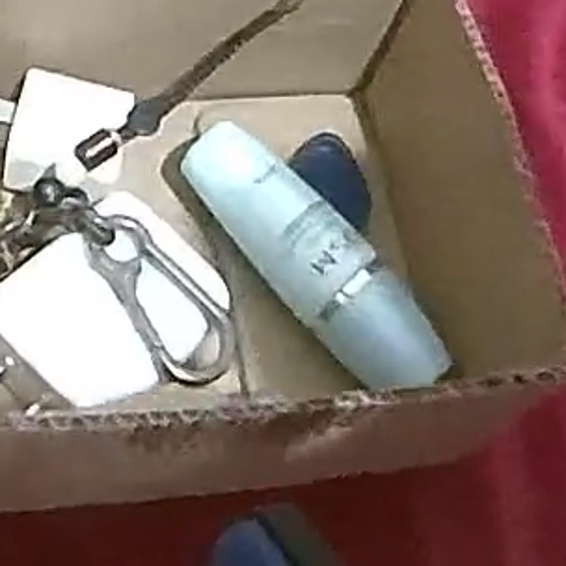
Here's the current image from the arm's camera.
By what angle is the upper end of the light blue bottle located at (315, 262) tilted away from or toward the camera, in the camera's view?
7° away from the camera
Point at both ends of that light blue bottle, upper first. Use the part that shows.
(196, 135) and (428, 393)
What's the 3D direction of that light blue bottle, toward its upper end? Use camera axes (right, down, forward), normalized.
x=-0.68, y=-0.73, z=0.12
